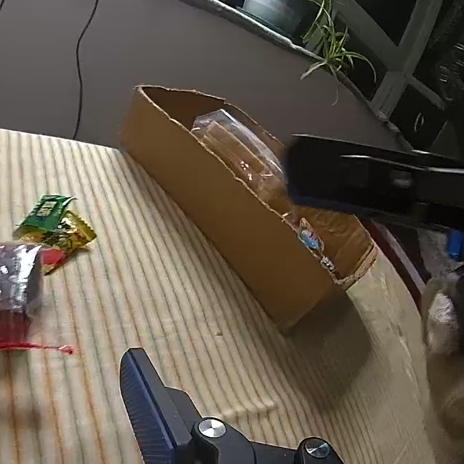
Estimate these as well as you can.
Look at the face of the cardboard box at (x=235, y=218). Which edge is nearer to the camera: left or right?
Right
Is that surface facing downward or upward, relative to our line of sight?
Down
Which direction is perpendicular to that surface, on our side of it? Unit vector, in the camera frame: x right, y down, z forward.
(-0.57, 0.22, -0.79)
